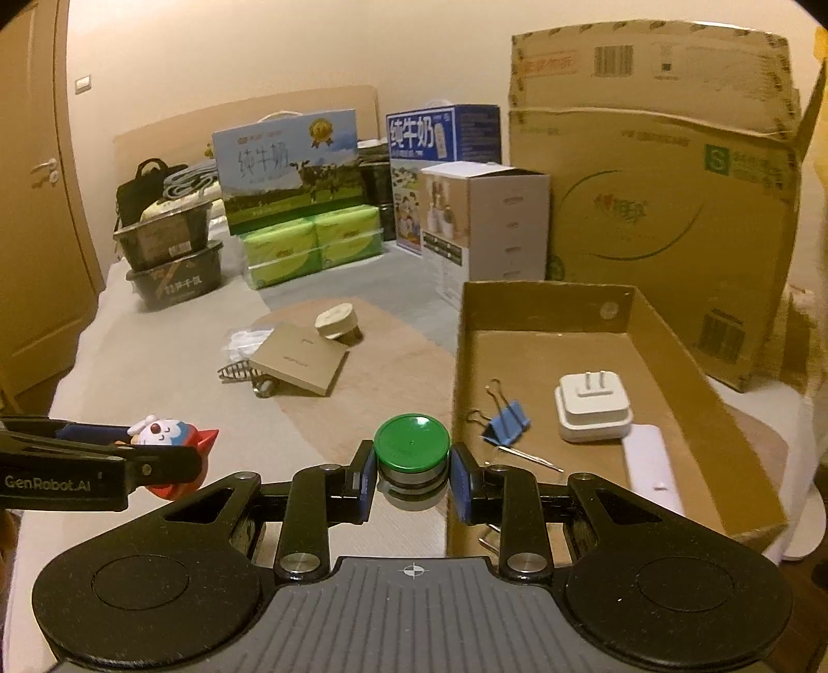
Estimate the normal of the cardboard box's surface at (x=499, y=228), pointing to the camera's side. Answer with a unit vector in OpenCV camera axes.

[0.42, 0.42, -0.80]

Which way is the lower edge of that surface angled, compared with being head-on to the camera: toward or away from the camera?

Away.

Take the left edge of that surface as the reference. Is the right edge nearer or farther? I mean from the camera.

Farther.

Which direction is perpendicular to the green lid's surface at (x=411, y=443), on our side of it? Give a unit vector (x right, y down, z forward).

[-0.02, -0.84, -0.54]

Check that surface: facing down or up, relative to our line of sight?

Up.

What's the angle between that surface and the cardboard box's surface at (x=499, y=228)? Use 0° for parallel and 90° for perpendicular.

86°.

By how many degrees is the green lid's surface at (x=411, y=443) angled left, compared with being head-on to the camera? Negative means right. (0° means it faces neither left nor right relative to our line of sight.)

2

